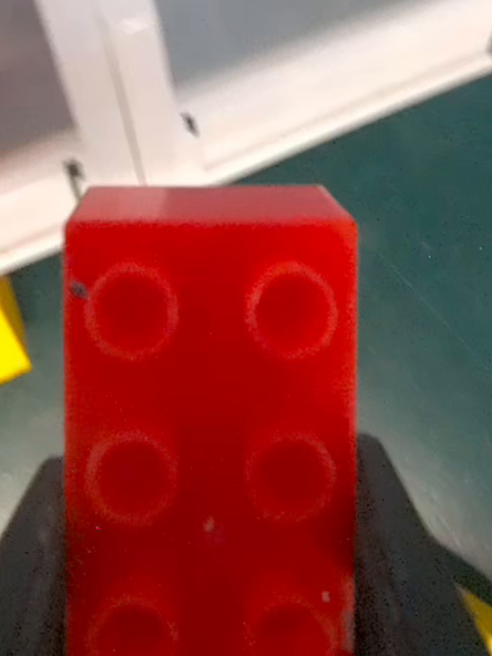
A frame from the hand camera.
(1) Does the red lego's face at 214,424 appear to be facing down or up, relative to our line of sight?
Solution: down
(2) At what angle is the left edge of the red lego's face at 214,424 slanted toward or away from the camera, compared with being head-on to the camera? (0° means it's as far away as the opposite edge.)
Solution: toward the camera by 3 degrees
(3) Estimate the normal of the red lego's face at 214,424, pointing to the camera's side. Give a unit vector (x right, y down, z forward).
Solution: x=0.09, y=0.35, z=-0.93
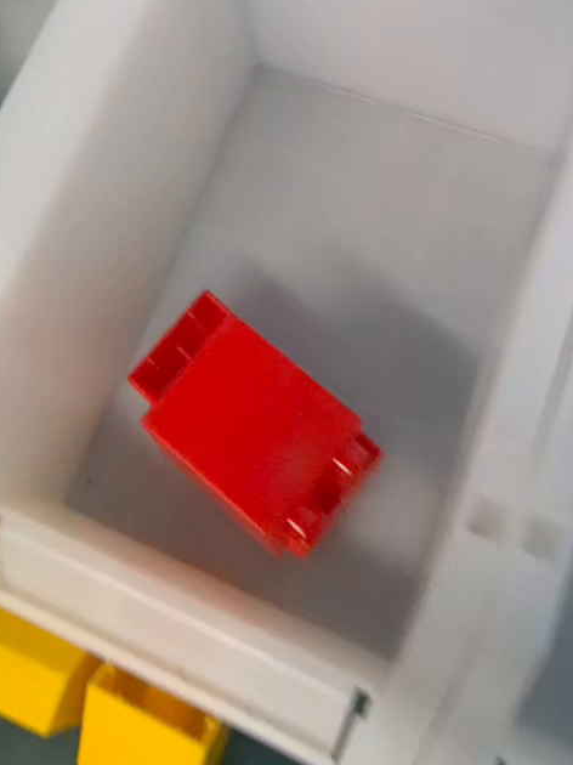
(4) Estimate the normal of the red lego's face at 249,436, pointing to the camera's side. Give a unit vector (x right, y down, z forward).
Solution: x=0.01, y=-0.30, z=-0.95
